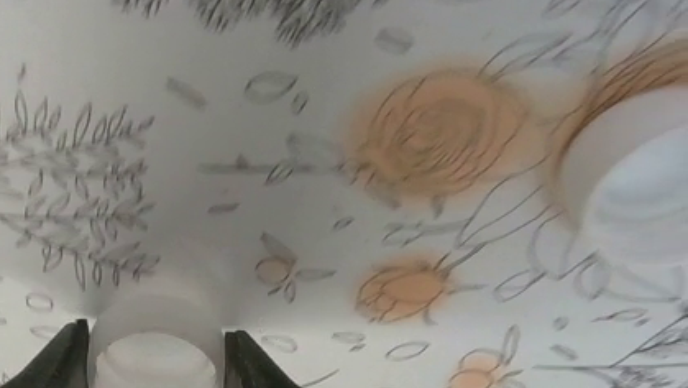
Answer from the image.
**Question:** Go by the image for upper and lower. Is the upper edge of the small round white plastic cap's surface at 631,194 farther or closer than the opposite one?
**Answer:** closer

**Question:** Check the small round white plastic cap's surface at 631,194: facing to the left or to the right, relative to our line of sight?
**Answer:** right

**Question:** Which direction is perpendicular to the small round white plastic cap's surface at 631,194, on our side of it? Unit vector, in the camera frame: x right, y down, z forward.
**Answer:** (0.21, 0.64, -0.74)

